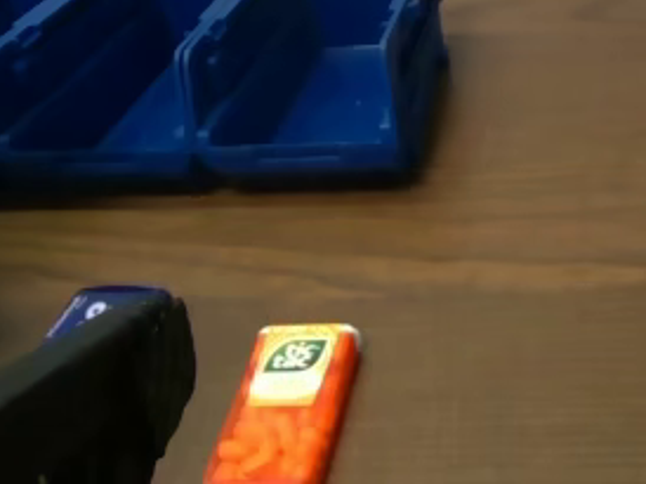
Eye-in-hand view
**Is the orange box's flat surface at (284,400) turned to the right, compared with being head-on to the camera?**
no

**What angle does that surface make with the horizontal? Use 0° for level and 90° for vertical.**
2°

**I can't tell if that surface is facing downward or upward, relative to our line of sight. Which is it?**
upward

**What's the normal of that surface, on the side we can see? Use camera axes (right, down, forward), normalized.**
[-0.26, -0.71, -0.66]

